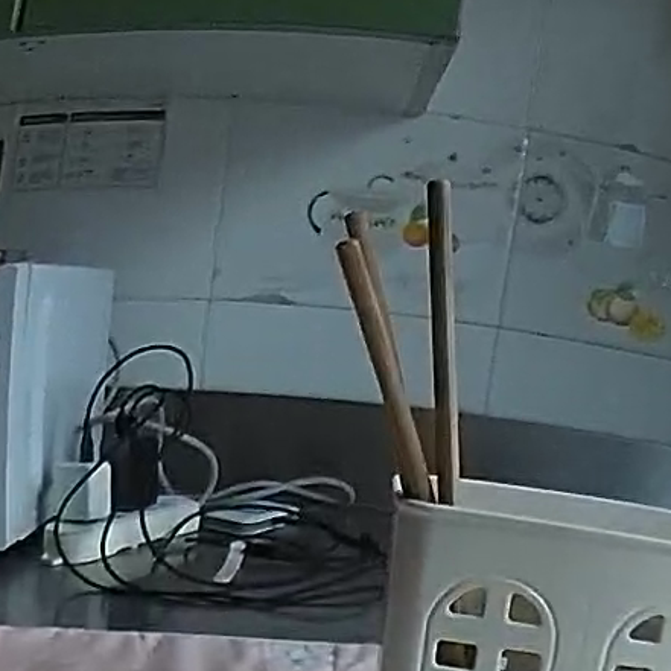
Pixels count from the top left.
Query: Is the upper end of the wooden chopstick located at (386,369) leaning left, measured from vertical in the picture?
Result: Yes.
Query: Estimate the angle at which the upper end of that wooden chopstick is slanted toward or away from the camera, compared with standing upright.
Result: Toward the camera by 13 degrees.
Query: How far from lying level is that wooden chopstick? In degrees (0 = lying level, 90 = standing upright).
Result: 65 degrees.
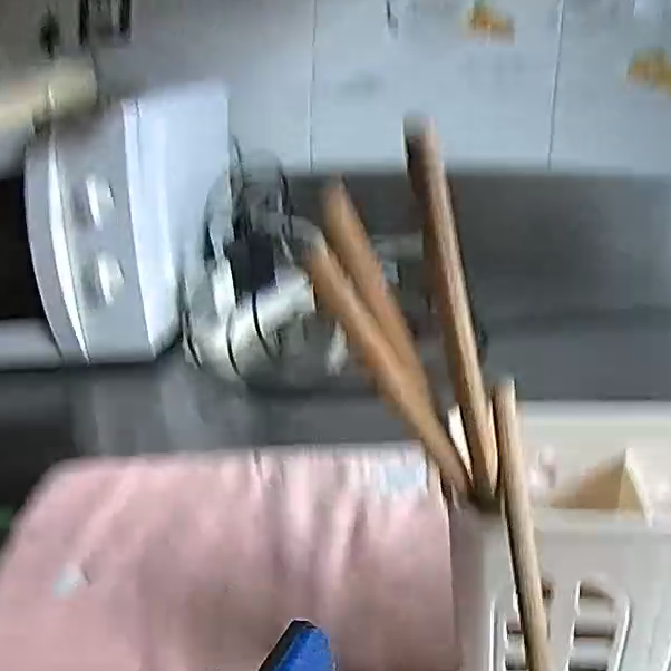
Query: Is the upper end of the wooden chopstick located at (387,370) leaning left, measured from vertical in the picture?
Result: Yes.
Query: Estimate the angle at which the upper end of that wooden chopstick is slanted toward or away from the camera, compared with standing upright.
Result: Toward the camera by 13 degrees.
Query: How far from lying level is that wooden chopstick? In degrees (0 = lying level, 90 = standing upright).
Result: 62 degrees.
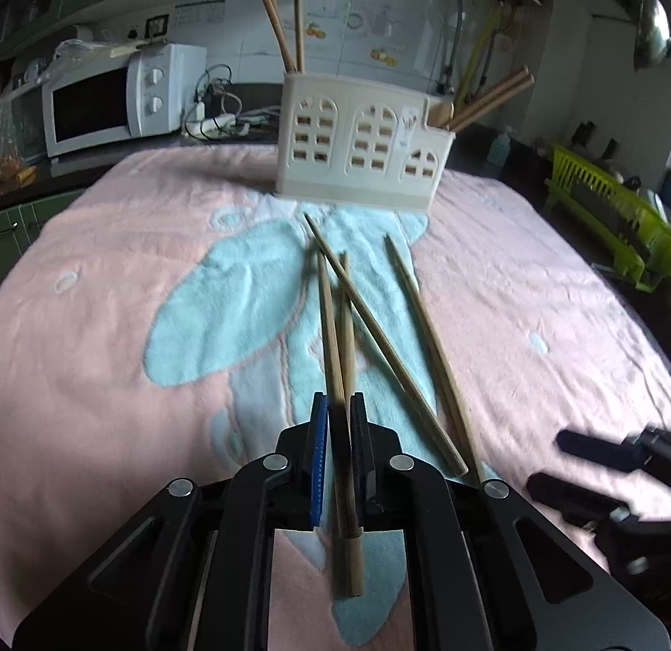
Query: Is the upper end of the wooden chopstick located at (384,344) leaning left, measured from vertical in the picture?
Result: Yes.
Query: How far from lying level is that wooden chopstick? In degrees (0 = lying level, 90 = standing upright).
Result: 2 degrees.
